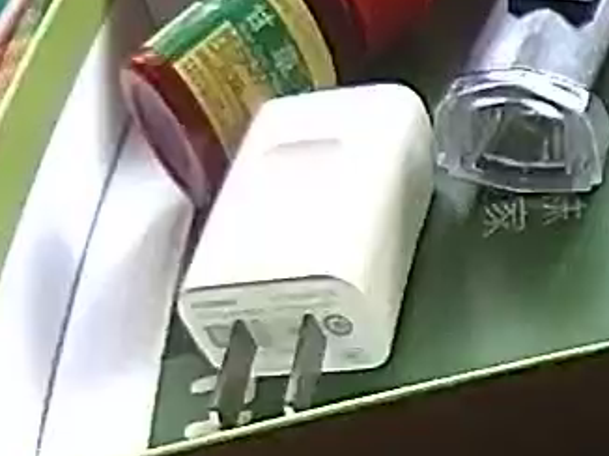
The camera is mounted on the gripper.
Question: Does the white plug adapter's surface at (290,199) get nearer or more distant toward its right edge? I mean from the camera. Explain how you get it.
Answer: Normal (right, down, forward): (-0.34, -0.69, -0.64)
Result: Nearer

